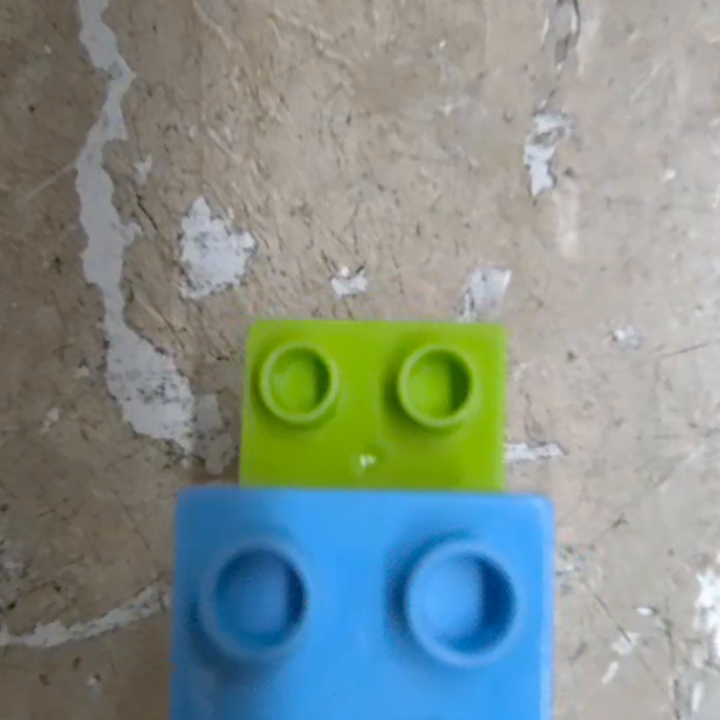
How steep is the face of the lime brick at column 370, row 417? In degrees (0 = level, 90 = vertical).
1°.
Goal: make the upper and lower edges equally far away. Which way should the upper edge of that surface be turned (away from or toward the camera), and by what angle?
Turn it 6° toward the camera.
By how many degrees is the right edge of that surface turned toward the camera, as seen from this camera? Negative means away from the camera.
5
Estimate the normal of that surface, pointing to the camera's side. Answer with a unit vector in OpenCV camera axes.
x=-0.10, y=-0.16, z=-0.98
